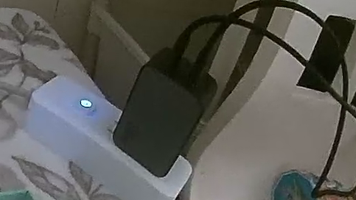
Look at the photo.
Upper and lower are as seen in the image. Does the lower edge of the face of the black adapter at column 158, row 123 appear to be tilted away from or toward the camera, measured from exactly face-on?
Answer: Away
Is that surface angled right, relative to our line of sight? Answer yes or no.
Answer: No
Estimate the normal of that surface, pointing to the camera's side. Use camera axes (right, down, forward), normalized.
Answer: [-0.30, 0.40, -0.86]
